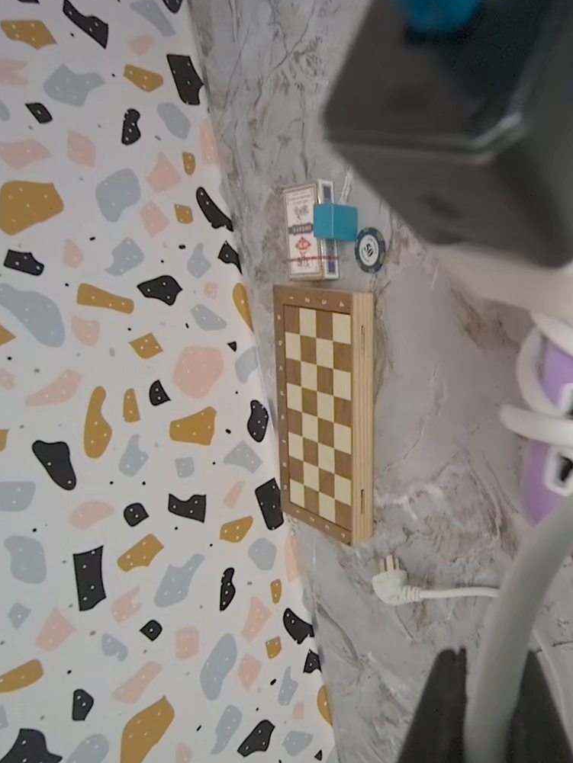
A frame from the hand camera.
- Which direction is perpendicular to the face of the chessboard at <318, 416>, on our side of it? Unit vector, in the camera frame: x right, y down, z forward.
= (-0.81, 0.14, -0.57)
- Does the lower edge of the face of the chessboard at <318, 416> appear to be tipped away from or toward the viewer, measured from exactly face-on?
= Away.
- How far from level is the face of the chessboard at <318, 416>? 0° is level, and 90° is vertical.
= 2°.
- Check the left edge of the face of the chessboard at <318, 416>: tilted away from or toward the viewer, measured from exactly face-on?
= Away.
